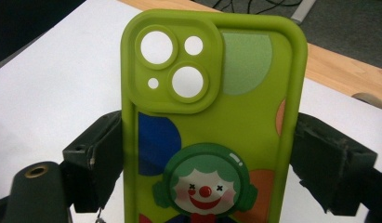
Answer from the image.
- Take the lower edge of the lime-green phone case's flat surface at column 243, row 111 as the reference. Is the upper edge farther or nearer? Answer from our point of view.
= nearer
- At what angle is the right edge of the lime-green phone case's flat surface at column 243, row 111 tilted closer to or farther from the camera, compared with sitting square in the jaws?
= 1 degree farther
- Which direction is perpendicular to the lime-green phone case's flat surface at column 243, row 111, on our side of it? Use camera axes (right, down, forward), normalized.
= (0.05, 0.16, -0.99)
